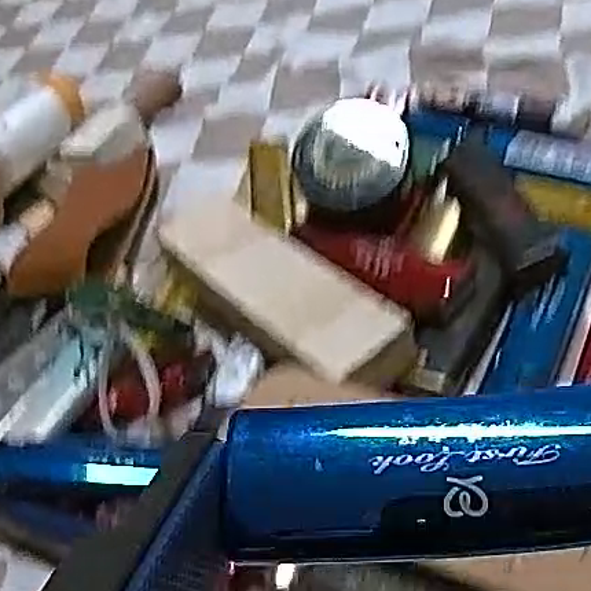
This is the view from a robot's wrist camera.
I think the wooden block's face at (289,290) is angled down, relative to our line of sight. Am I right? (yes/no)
No
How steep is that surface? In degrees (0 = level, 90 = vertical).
4 degrees
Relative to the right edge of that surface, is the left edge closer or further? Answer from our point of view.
Further
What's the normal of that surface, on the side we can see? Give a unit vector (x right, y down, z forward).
x=-0.28, y=-0.70, z=-0.66
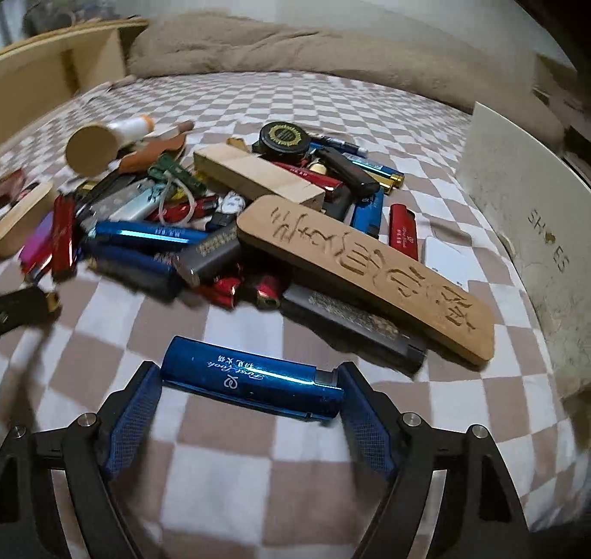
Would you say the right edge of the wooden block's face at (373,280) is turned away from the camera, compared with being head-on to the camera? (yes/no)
Yes
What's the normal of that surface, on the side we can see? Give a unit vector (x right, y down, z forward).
x=0.18, y=-0.61, z=-0.77
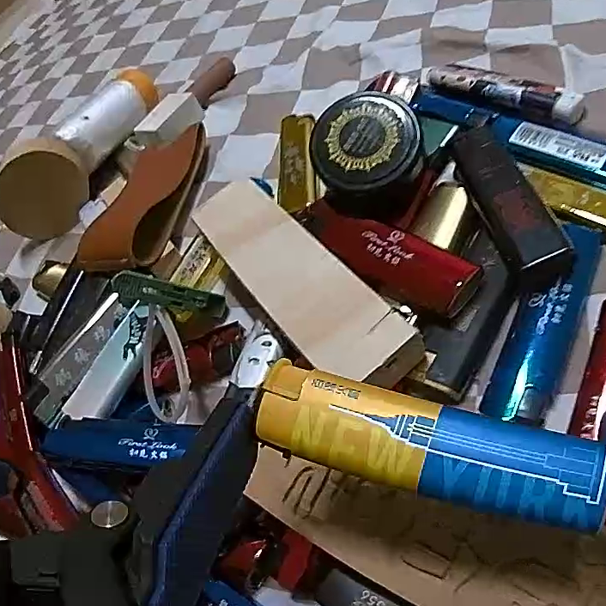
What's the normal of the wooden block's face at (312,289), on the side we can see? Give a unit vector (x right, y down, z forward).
x=-0.37, y=-0.52, z=-0.77
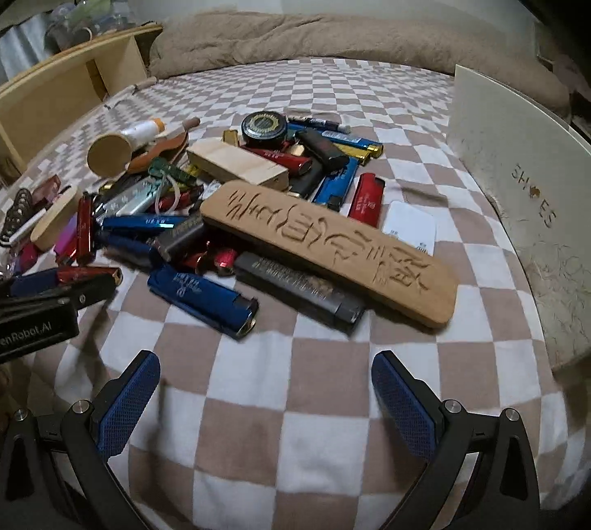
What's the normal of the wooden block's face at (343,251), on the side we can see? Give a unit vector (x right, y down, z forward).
x=0.02, y=-0.58, z=-0.82
